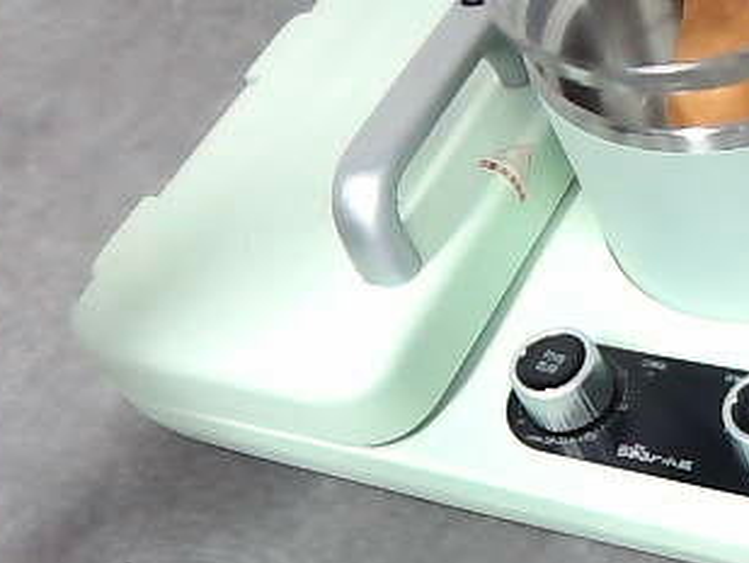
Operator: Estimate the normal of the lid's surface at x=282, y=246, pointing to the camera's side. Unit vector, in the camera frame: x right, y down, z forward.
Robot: x=-0.46, y=-0.66, z=-0.60
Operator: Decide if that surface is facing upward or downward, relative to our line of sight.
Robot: Up
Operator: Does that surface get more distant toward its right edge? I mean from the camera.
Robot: No
